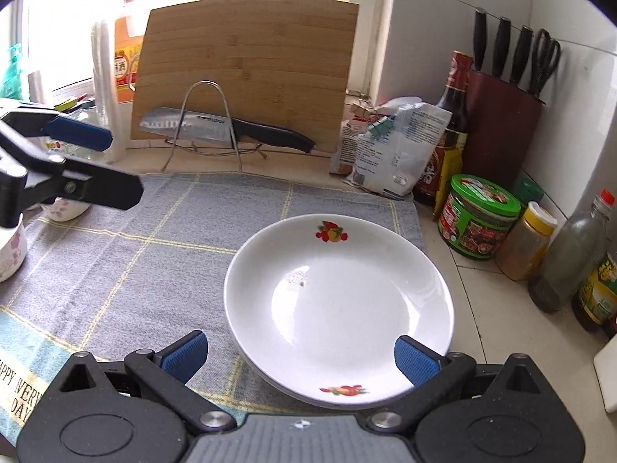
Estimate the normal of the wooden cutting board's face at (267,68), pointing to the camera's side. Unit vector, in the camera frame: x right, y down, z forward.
[-0.06, 0.31, -0.95]
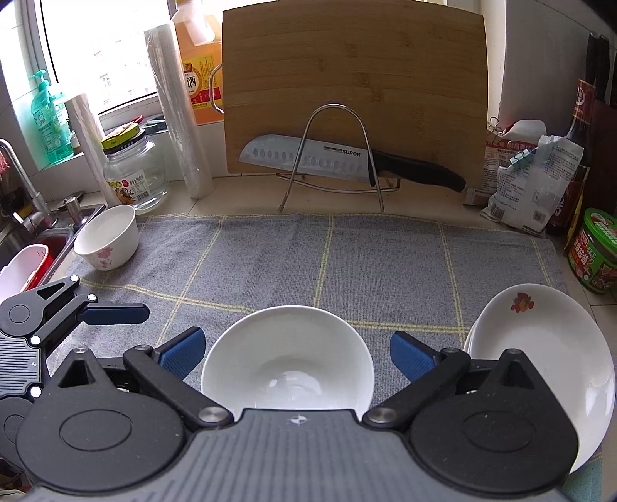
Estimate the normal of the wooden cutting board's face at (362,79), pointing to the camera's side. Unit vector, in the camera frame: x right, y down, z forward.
[-0.18, 0.42, -0.89]
